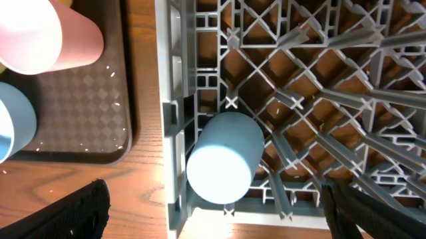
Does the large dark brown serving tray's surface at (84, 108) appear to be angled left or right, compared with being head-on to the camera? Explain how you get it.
Normal (right, down, forward): (-0.10, 0.23, -0.97)
Result: left
